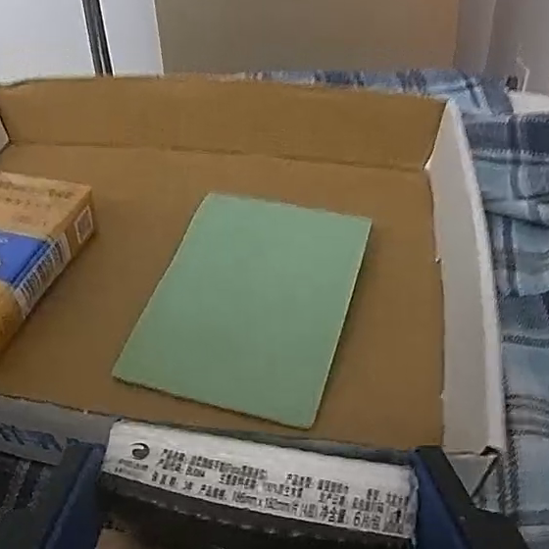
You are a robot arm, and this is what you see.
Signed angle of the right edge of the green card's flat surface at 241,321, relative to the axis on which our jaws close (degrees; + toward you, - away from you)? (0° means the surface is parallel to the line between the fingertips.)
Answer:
4
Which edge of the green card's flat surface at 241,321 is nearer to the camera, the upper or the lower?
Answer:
the lower edge
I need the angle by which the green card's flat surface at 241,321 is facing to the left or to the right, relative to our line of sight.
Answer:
6° to the left
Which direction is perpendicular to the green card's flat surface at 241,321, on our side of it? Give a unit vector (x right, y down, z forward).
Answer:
(-0.04, -0.65, -0.76)
